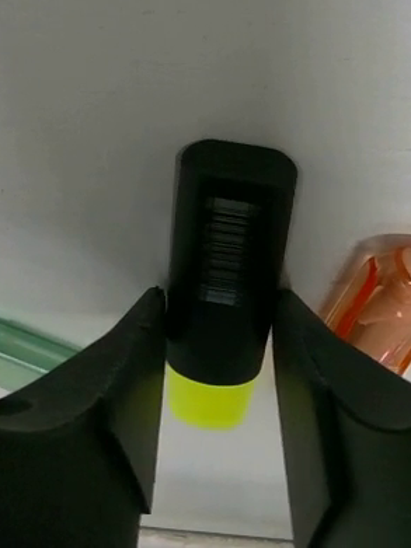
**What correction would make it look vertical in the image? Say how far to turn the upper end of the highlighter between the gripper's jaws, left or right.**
Turn it 8° left

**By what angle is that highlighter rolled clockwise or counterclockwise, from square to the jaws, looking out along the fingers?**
6° clockwise

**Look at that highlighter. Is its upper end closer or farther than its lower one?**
Closer

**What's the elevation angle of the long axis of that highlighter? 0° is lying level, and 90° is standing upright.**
9°

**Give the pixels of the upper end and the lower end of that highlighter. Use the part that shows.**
(243,143) and (205,427)

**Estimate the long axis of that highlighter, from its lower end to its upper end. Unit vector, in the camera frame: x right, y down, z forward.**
[0.07, -0.72, -0.69]

